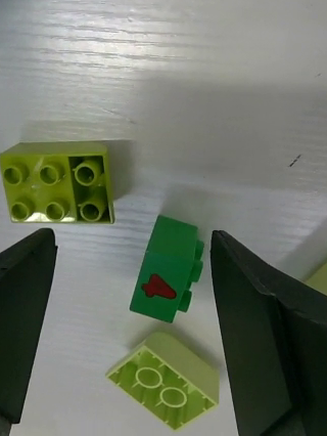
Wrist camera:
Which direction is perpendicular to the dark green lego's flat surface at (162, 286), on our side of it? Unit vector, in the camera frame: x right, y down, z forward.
(-0.14, 0.40, -0.91)
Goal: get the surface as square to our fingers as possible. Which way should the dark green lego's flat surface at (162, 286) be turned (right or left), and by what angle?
turn it 11 degrees right
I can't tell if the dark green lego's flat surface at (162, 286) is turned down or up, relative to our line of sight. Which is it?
down
